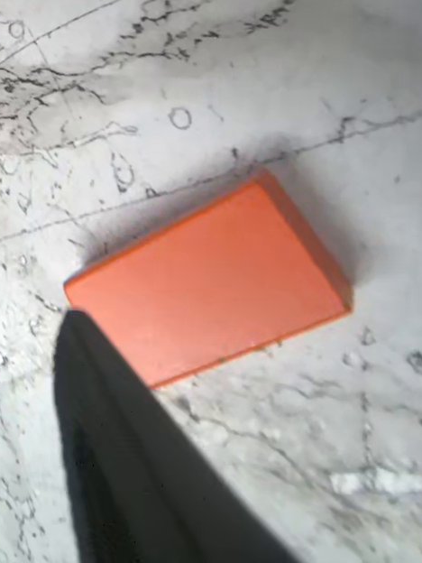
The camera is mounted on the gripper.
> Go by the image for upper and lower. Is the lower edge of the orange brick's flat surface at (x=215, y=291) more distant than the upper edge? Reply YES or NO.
YES
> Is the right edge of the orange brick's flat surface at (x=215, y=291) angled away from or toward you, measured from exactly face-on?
toward
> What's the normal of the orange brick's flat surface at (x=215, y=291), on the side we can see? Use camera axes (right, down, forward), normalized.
x=-0.24, y=0.31, z=-0.92
